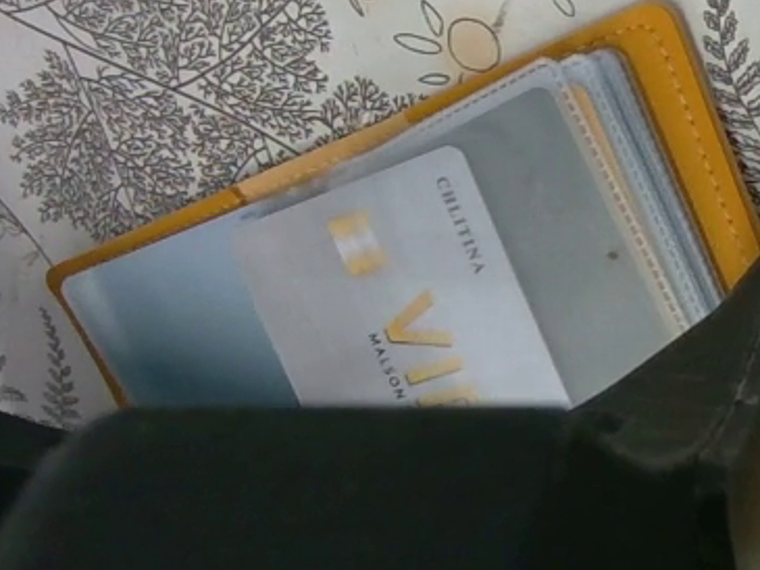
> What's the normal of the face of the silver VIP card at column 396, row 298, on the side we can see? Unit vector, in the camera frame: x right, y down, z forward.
[-0.62, 0.32, -0.72]
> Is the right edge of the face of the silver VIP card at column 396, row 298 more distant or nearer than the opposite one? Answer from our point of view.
nearer
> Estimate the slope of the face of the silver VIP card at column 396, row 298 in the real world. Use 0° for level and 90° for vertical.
2 deg
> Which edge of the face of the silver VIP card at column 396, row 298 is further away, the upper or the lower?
the lower edge
